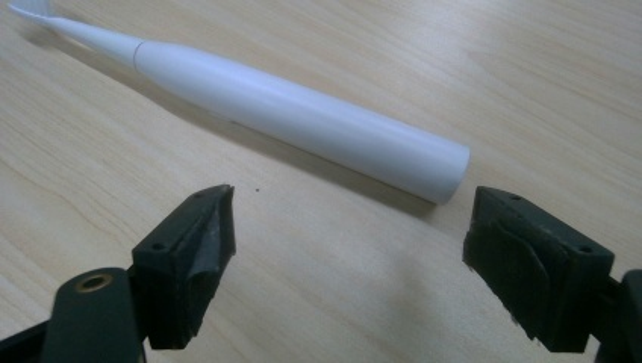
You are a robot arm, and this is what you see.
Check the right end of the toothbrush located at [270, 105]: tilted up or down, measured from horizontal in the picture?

Down.

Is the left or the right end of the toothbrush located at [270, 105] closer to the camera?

The right end.

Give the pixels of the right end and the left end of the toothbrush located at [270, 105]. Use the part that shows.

[461, 180] and [10, 2]

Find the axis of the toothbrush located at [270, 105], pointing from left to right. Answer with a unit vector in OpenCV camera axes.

[0.91, 0.38, -0.13]

